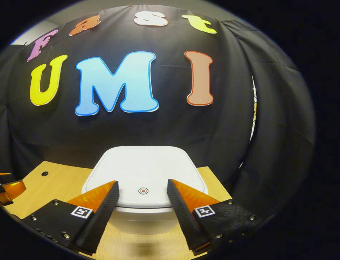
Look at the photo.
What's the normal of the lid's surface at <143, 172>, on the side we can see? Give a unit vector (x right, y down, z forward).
[0.07, -0.95, -0.31]
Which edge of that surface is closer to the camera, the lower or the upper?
Lower.
